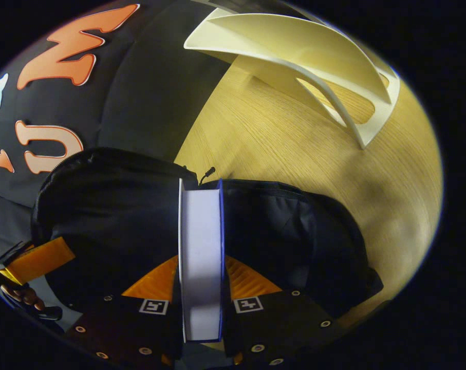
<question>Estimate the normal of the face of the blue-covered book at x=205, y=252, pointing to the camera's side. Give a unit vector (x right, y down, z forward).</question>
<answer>(0.21, -0.33, -0.92)</answer>
